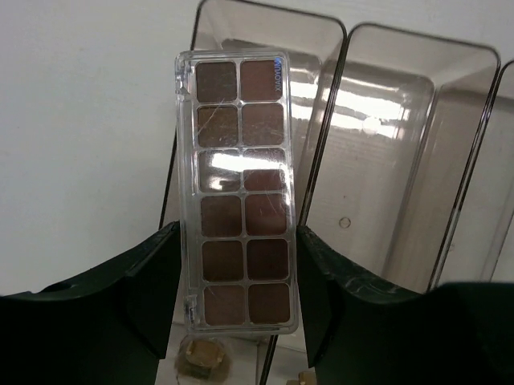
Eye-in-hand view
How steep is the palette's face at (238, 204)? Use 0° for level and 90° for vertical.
6 degrees
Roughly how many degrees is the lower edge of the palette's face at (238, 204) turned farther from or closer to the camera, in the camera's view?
farther by 3 degrees
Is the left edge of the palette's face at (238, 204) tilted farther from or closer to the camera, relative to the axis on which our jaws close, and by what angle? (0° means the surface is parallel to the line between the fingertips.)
0 degrees
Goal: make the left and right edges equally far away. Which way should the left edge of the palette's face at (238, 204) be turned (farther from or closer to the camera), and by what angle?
turn it closer to the camera by 3 degrees
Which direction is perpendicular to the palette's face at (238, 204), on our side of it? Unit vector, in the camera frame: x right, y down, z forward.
[0.00, 0.02, -1.00]
